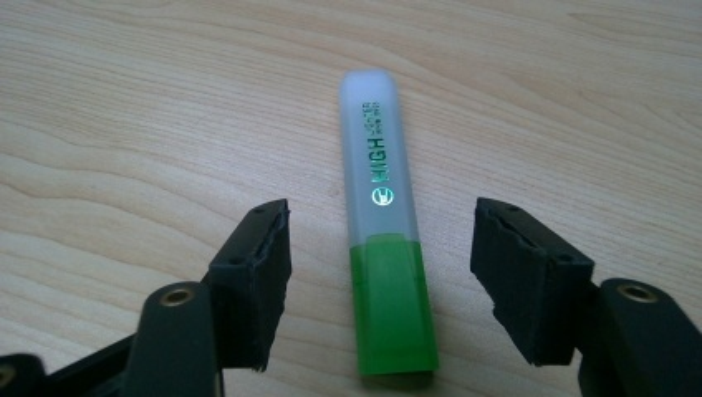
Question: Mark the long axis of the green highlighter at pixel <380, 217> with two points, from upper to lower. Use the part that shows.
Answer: <364, 70> and <397, 372>

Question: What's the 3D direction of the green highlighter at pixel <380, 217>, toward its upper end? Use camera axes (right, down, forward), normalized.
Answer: x=-0.07, y=-0.90, z=0.43

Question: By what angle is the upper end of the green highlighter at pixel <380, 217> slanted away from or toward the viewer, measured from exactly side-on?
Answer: 26° away

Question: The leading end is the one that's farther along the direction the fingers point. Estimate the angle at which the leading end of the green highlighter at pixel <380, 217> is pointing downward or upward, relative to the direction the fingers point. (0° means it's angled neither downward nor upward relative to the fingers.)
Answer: 47° up

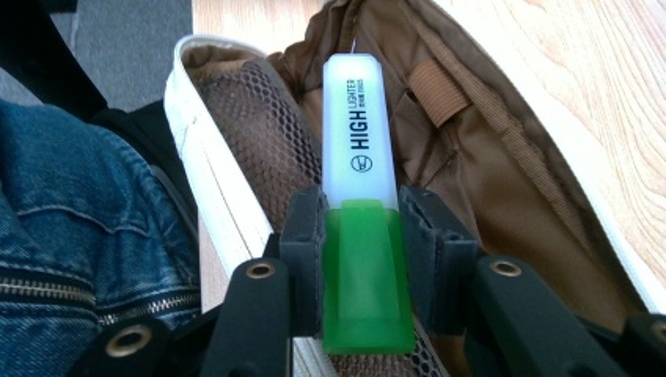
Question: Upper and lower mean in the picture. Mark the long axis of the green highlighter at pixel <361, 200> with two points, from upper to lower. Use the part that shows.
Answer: <358, 52> and <363, 352>

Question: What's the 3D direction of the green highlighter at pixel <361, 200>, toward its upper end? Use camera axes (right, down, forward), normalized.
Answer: x=0.03, y=-0.85, z=0.53

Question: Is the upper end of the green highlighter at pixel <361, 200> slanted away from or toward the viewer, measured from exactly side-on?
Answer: away

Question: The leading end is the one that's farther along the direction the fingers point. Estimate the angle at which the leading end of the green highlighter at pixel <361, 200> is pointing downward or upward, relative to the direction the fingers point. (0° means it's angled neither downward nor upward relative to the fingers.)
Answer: 40° up

